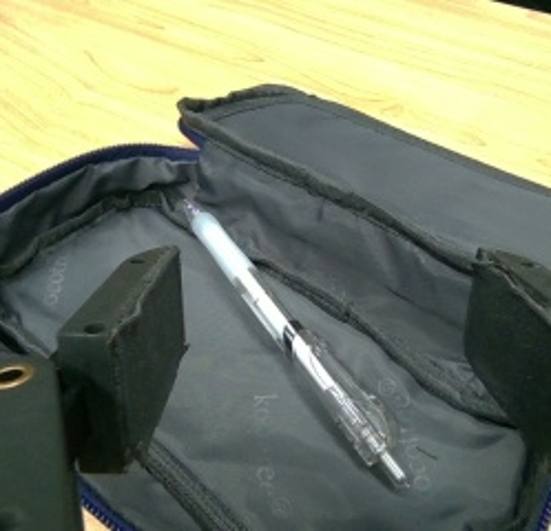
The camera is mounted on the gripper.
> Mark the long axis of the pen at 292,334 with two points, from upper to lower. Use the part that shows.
180,199 and 414,480
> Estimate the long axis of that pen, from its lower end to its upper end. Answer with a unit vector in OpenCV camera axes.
(-0.57, -0.64, 0.52)
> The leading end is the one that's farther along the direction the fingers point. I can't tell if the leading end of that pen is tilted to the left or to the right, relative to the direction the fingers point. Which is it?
To the left.
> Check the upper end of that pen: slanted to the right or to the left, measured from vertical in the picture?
To the left.
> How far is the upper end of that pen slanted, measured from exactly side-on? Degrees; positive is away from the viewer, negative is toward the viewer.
27
